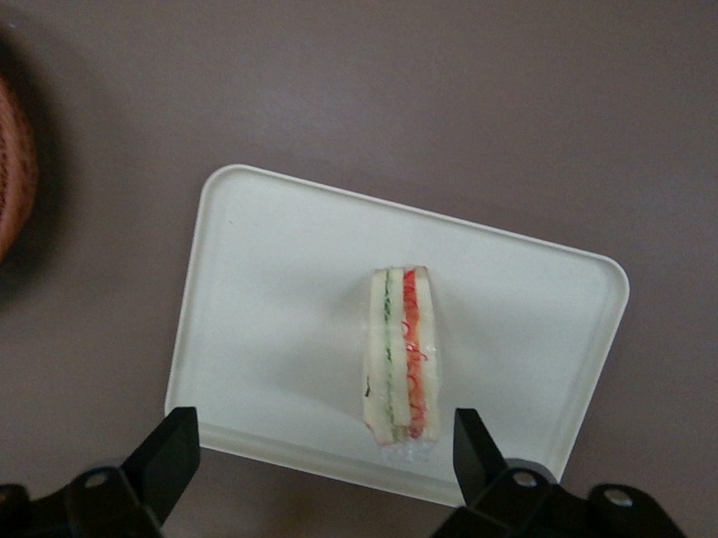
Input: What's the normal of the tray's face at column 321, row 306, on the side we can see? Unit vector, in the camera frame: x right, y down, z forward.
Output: x=-0.04, y=0.16, z=-0.99
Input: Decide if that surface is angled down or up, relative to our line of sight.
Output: Down
